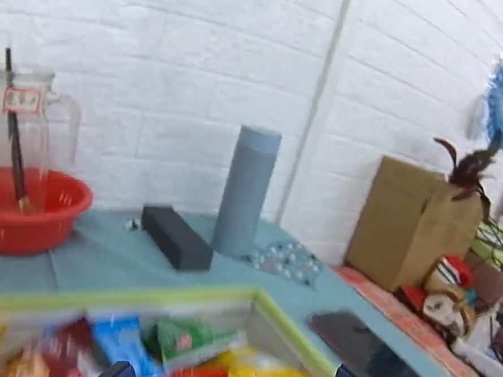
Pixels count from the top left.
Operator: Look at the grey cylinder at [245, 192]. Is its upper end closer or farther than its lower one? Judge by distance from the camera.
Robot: Closer
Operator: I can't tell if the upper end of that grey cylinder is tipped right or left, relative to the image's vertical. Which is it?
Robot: Right
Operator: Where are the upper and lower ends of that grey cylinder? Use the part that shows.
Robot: [259, 128] and [230, 256]
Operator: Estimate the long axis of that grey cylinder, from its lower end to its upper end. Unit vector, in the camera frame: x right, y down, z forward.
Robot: x=0.22, y=-0.94, z=-0.25
